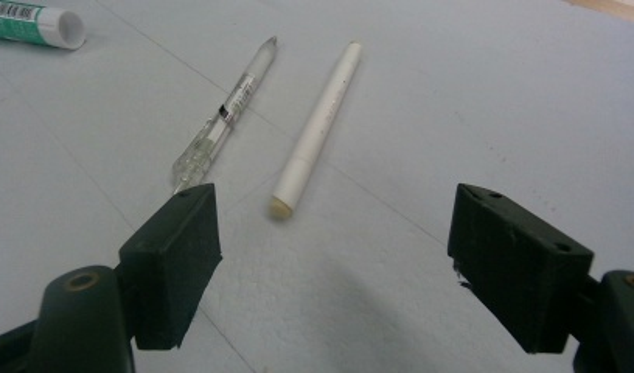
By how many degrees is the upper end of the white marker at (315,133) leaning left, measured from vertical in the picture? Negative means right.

-25

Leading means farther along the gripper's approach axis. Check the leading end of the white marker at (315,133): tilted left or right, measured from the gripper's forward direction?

Right.

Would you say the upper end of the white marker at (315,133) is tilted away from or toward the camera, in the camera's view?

Away.

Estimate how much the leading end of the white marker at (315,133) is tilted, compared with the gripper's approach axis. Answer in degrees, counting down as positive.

-34

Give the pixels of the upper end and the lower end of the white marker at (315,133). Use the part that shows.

(357,43) and (275,217)

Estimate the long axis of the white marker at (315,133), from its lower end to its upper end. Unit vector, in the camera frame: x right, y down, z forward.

(0.30, -0.74, 0.60)

